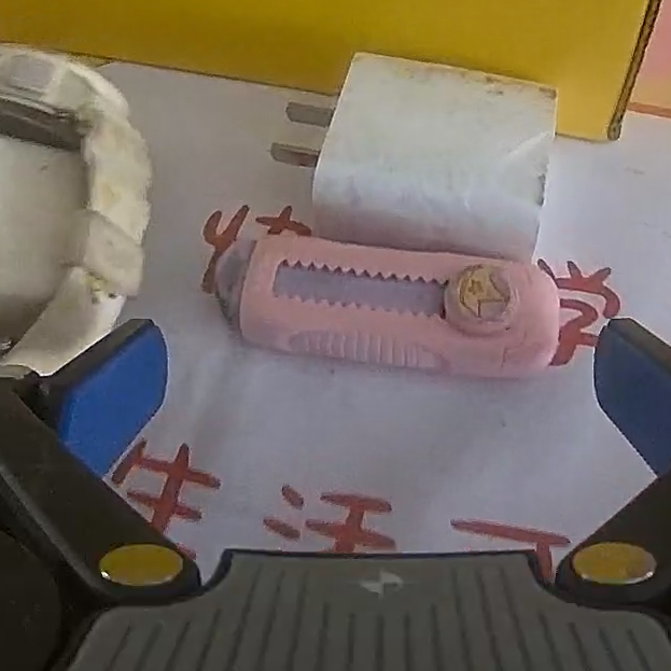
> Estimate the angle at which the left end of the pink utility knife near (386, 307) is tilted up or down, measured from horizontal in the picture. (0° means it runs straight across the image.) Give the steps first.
Ends: left (215, 282); right (558, 327)
Result: 7 degrees up
